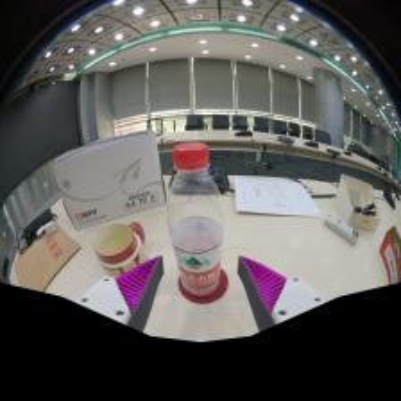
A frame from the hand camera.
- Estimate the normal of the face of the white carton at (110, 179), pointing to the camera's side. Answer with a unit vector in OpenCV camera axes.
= (0.45, 0.49, -0.74)
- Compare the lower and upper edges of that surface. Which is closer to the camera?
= upper
